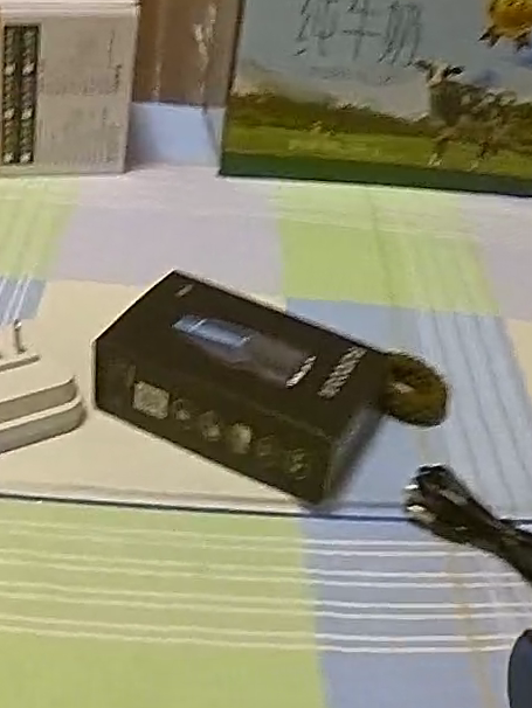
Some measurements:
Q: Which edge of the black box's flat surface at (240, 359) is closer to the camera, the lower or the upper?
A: The lower edge
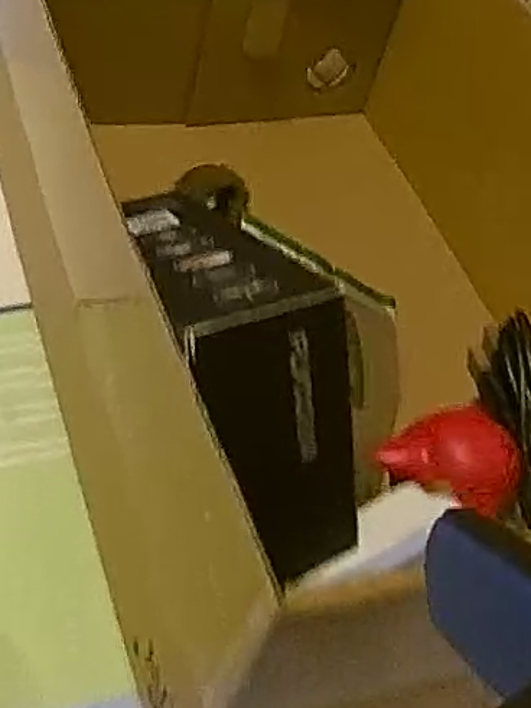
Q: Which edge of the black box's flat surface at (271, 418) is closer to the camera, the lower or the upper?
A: The upper edge
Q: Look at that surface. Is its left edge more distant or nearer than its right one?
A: Nearer
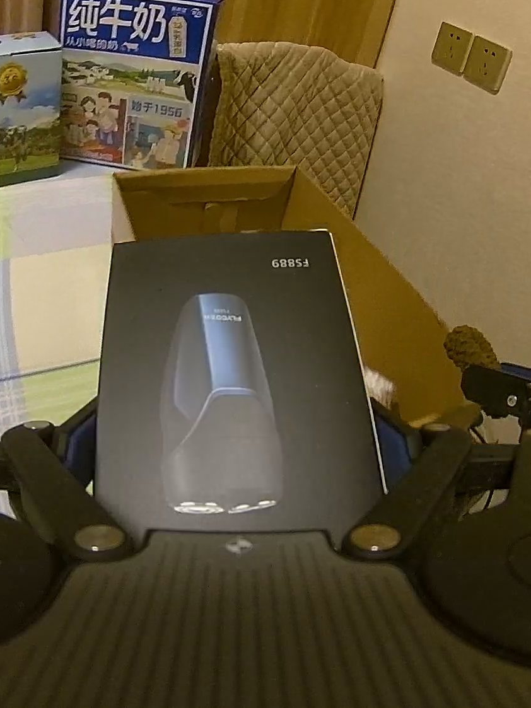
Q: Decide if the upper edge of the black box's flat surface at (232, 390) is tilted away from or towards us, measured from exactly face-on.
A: Away from us
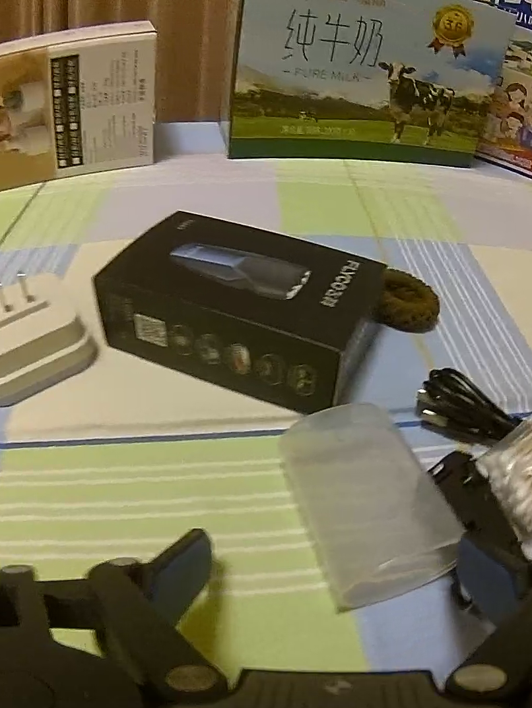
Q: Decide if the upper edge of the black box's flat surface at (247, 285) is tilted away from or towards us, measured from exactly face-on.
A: Away from us
